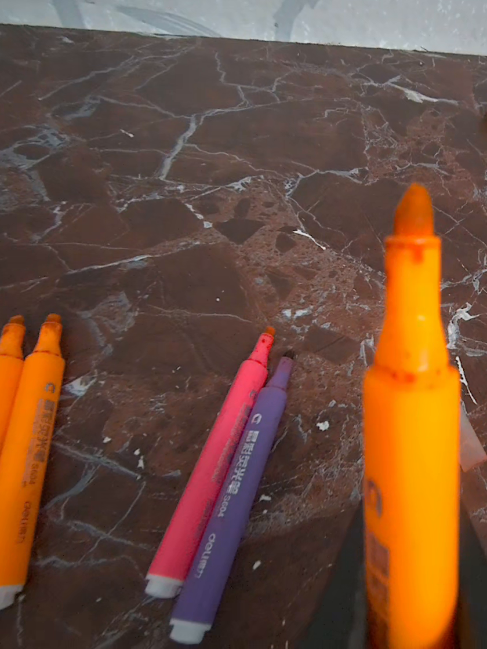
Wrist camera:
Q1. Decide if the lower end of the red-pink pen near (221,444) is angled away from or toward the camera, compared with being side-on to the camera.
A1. toward the camera

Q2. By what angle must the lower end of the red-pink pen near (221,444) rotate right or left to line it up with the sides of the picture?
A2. turn it right by 23 degrees

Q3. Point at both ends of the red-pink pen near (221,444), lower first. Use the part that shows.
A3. (156,597) and (271,326)

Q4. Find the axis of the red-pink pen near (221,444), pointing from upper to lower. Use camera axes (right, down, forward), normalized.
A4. (-0.37, 0.80, -0.48)

